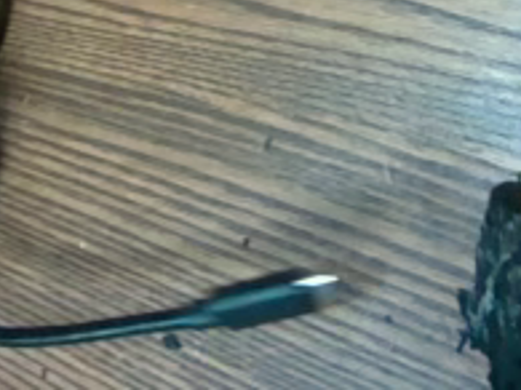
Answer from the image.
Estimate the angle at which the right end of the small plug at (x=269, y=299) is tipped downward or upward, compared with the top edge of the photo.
upward by 12°

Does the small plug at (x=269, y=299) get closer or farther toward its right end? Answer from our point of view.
closer

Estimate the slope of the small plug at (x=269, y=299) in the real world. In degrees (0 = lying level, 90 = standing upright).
1°

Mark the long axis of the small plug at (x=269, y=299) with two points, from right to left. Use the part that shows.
(x=341, y=284) and (x=197, y=314)

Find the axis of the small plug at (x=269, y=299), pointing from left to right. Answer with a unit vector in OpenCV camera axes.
x=0.87, y=-0.24, z=-0.44

